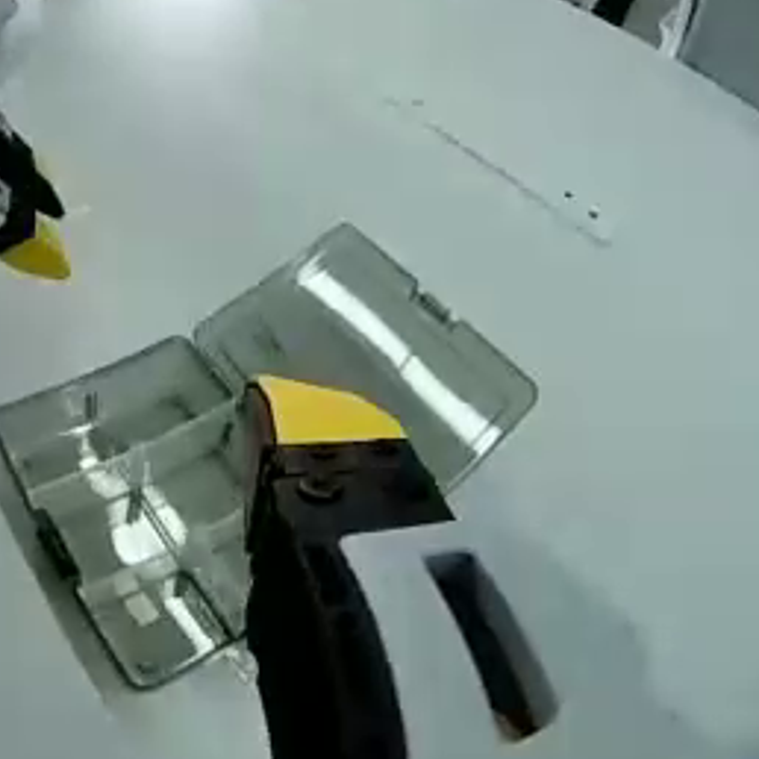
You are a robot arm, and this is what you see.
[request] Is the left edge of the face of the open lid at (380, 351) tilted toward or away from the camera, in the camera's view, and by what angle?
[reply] Toward the camera by 3°.
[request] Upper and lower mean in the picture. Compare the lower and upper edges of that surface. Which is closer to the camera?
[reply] The lower edge.
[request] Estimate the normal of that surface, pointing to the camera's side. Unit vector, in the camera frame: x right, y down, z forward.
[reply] [0.05, -0.39, -0.92]
